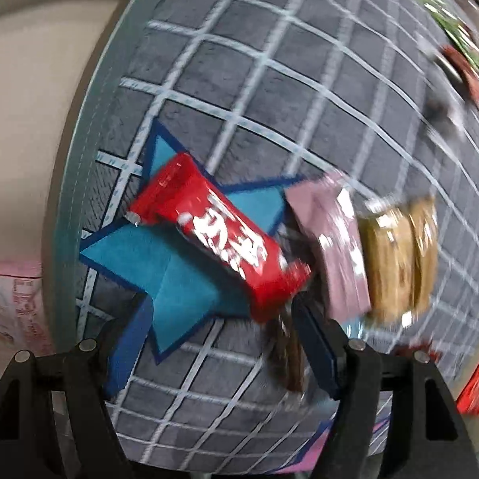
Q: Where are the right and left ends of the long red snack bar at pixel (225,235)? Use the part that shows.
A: (293,297) and (157,173)
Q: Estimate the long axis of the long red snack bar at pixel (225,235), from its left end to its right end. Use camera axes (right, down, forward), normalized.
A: [0.72, 0.66, 0.20]
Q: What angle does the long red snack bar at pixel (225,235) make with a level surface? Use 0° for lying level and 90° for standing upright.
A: 5 degrees.
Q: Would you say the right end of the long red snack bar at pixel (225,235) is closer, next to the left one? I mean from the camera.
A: No.
